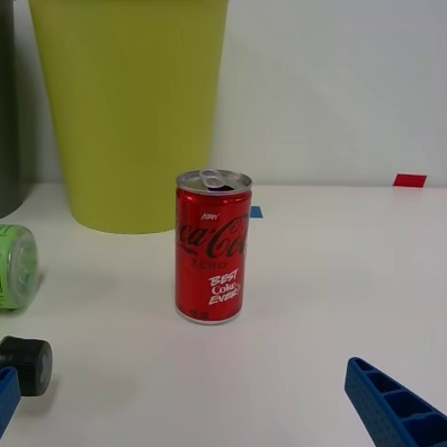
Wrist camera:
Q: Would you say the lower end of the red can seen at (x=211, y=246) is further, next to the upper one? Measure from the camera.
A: Yes.
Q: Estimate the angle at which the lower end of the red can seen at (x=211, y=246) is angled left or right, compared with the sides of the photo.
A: Left by 2 degrees.
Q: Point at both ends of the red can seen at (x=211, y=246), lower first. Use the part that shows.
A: (x=208, y=323) and (x=214, y=169)
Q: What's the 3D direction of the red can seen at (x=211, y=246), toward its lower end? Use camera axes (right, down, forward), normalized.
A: (-0.04, 0.92, 0.40)
